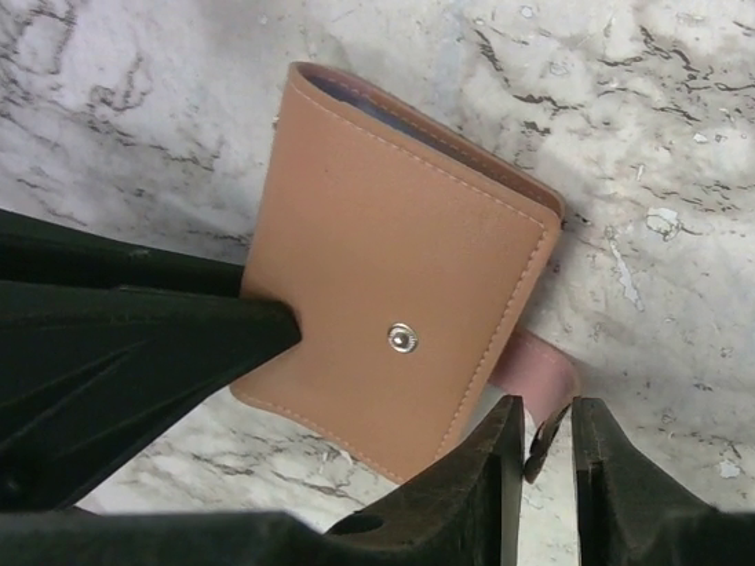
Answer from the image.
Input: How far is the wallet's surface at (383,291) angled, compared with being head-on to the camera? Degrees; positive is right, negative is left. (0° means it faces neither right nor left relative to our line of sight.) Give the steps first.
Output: Normal (right, down, forward): [-0.53, 0.38, -0.76]
Result: -34
